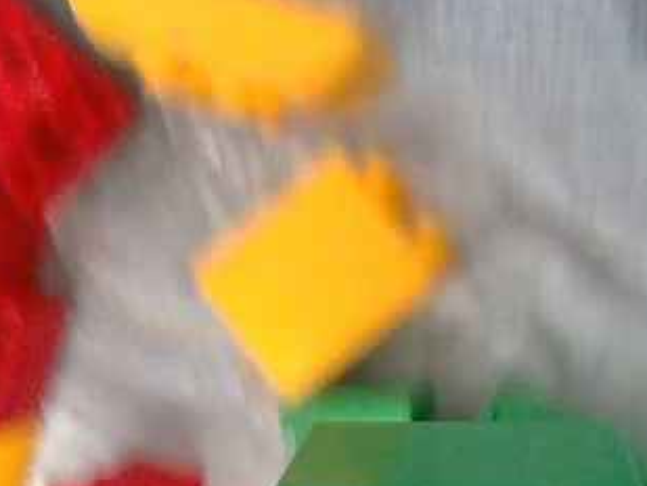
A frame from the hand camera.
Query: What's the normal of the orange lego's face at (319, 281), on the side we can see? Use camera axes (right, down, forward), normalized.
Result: (-0.27, -0.02, -0.96)
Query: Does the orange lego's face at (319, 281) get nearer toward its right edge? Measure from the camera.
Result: yes
